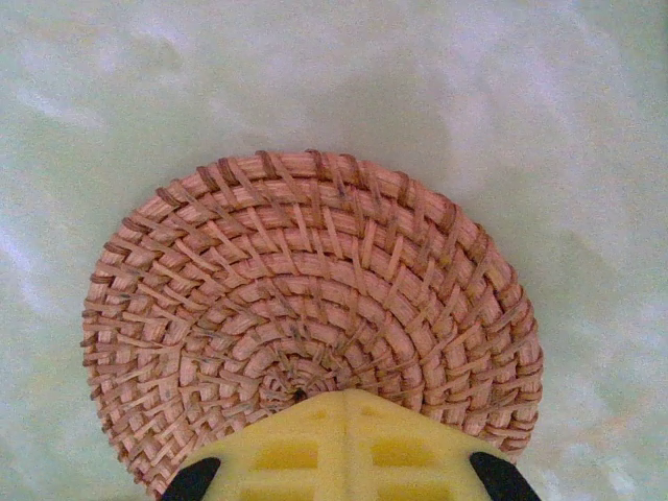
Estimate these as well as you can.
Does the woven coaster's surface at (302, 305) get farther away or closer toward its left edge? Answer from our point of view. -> farther away
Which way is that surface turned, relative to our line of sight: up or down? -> down
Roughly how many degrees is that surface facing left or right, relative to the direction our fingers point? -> left by 5 degrees
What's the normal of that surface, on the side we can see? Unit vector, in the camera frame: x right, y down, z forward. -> [-0.10, 0.25, -0.96]
